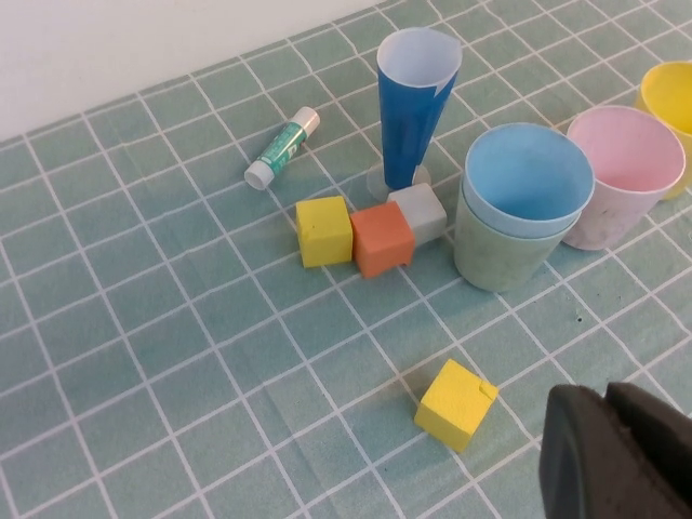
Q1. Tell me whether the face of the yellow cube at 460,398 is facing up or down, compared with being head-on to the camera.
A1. Up.

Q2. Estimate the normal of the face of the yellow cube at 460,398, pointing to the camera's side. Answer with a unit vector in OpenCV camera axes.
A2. x=0.04, y=-0.54, z=-0.84

